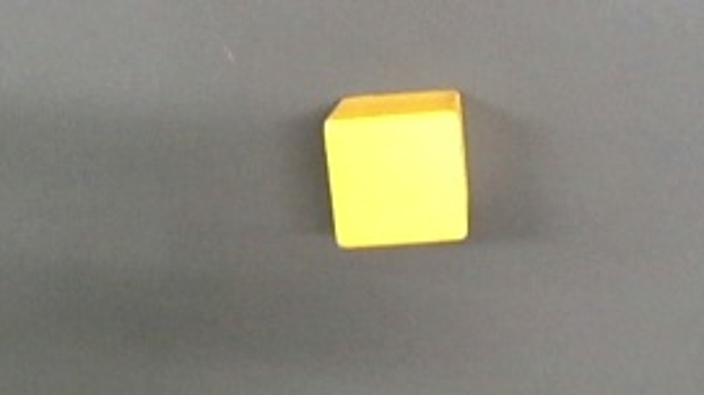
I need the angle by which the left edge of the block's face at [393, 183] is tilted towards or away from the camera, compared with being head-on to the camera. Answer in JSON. {"direction": "away", "degrees": 2}
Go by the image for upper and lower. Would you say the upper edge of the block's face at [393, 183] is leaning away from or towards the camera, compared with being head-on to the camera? towards
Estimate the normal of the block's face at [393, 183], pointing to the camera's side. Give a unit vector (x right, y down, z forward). (-0.07, 0.23, -0.97)
